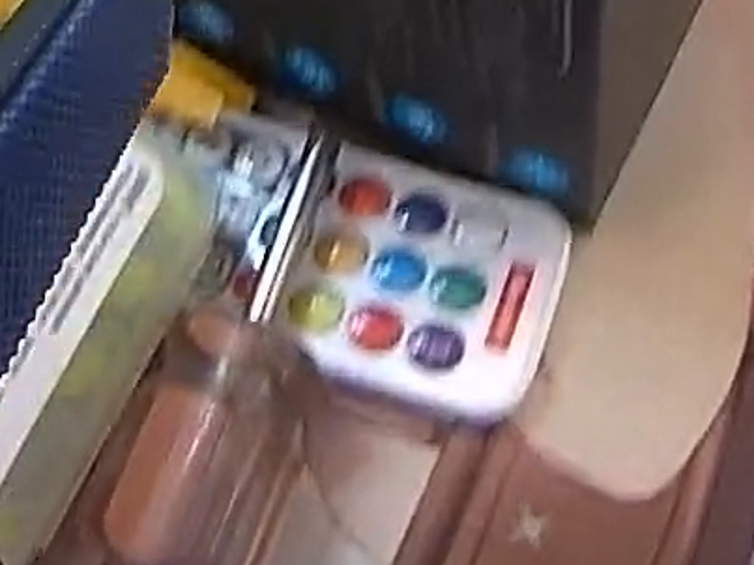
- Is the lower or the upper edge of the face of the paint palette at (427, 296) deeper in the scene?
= upper
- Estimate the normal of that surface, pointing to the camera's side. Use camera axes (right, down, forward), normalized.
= x=-0.11, y=-0.39, z=-0.92
